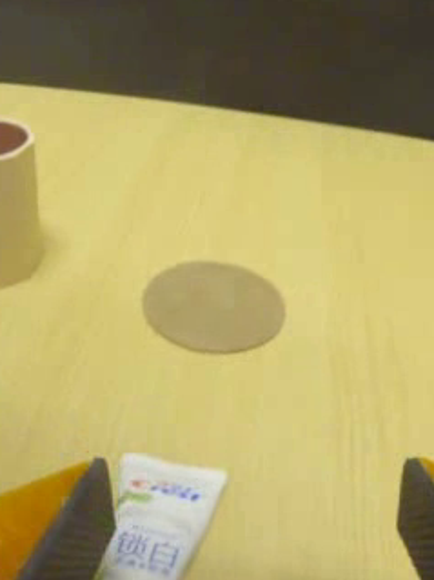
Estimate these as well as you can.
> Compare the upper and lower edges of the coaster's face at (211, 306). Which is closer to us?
lower
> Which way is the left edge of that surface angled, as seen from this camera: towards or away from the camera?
towards
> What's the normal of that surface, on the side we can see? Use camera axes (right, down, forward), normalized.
(0.11, -0.74, -0.66)
